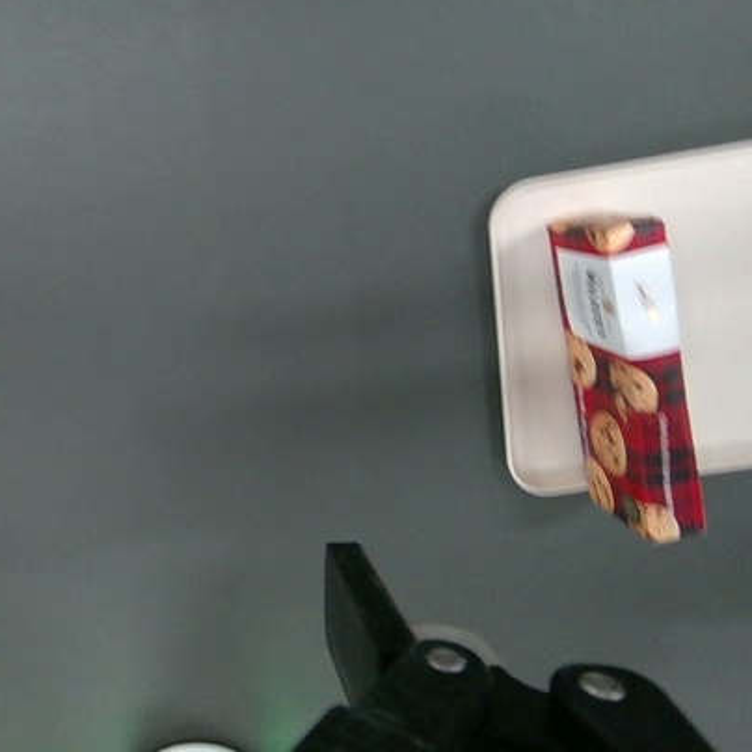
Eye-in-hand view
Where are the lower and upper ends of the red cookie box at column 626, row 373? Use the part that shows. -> column 652, row 542 and column 601, row 213
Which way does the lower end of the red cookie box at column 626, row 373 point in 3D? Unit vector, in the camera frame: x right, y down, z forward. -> (0.17, 0.95, 0.26)
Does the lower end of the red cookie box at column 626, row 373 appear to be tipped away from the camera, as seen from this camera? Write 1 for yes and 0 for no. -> 1
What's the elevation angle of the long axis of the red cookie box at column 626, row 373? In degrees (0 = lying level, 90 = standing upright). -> 5 deg
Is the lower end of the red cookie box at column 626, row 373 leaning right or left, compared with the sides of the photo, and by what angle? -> right by 9 deg
